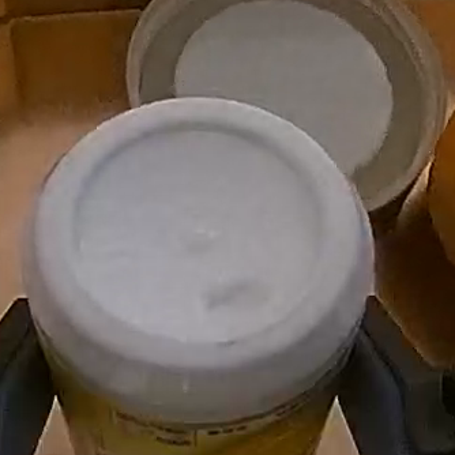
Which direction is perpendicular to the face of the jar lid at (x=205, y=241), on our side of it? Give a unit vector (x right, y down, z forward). (0.04, -0.51, -0.86)
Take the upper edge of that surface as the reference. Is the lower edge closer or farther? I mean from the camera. closer
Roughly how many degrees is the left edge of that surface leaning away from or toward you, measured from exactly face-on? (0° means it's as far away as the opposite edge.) toward by 2 deg
